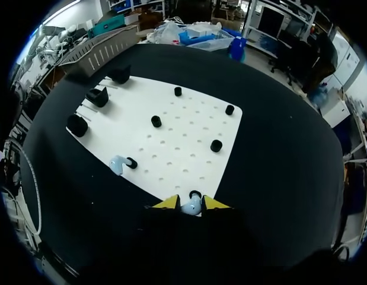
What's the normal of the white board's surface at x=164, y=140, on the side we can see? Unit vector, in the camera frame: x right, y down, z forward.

[-0.03, -0.40, -0.92]

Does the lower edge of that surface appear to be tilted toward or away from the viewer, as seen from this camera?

toward

